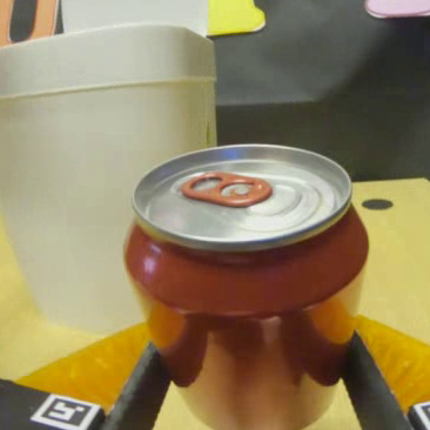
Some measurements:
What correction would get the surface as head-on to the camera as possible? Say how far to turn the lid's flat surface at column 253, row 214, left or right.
turn it 6 degrees right
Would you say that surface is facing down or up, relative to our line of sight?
up
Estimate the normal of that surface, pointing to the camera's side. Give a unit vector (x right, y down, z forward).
[-0.11, -0.80, -0.59]
